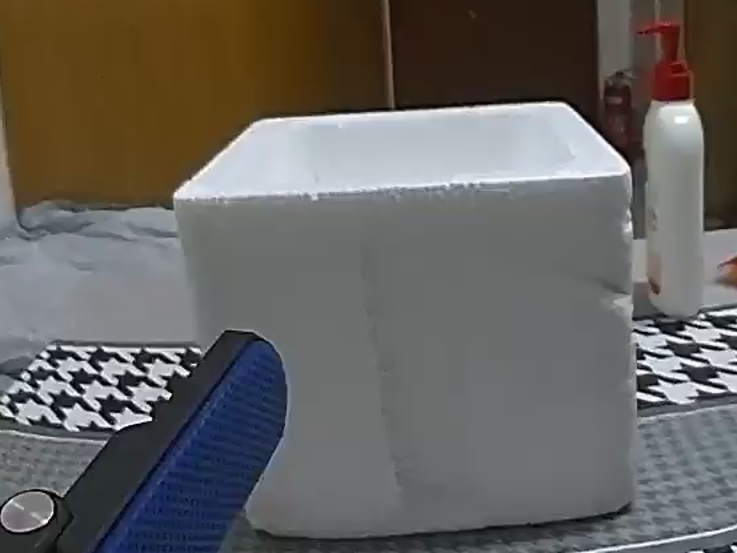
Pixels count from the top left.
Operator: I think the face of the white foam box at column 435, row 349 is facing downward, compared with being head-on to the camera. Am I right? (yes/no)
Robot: Yes
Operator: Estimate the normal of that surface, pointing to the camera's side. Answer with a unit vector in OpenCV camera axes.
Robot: (-0.06, 0.36, -0.93)
